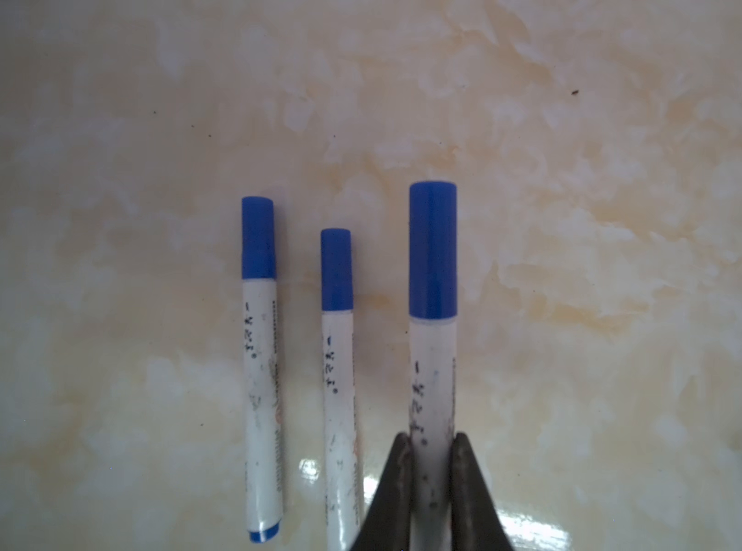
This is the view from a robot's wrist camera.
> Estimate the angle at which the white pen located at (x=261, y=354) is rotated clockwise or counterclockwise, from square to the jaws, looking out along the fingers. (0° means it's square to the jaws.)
3° CCW
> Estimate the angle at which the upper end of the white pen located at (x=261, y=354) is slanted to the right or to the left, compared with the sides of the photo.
2° left
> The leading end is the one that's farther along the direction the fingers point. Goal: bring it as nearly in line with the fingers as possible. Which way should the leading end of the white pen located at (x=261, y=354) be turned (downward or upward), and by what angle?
turn it 61° down
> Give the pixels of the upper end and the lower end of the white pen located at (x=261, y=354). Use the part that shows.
(x=257, y=196) and (x=266, y=541)
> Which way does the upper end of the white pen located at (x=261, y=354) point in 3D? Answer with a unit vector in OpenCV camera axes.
x=-0.04, y=-1.00, z=0.05
